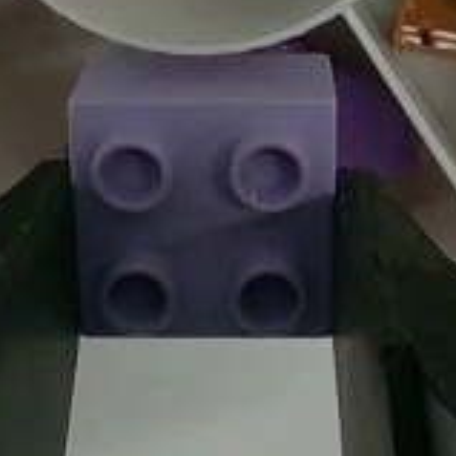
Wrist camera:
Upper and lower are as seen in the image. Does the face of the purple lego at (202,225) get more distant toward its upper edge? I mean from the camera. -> No
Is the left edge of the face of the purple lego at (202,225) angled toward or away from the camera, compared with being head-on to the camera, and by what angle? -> Away by 5°
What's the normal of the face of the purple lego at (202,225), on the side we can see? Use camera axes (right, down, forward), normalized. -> (-0.05, 0.32, -0.95)
